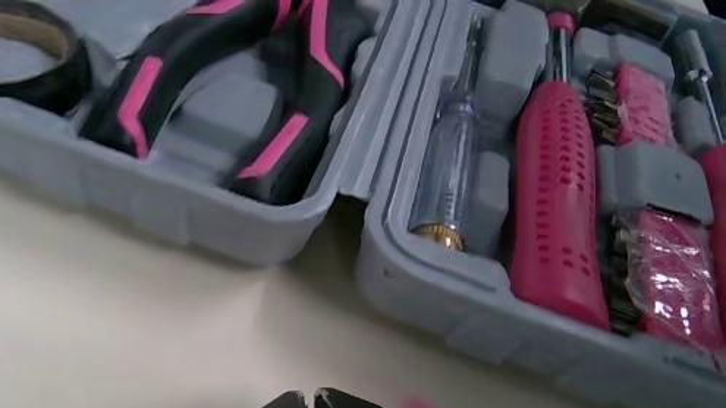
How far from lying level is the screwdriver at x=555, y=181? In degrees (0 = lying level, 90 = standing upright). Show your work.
Ends: lower x=553, y=331; upper x=558, y=11
Axis, upper to lower (right, down, forward): [-0.19, 0.58, -0.79]
Up: [0.29, -0.71, -0.64]
Result: 2°
